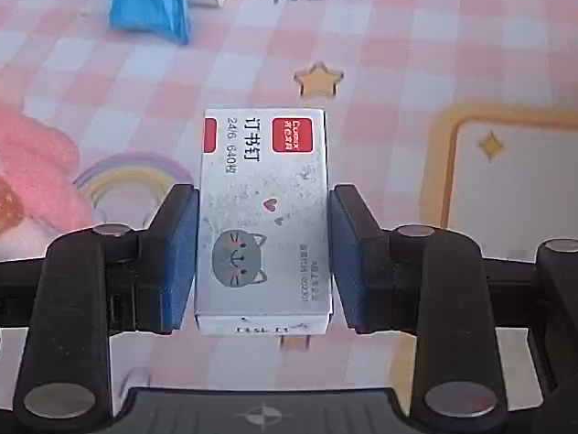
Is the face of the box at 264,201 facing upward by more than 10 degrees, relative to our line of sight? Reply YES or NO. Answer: YES
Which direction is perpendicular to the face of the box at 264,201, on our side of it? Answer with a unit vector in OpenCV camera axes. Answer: (0.03, -0.35, -0.94)
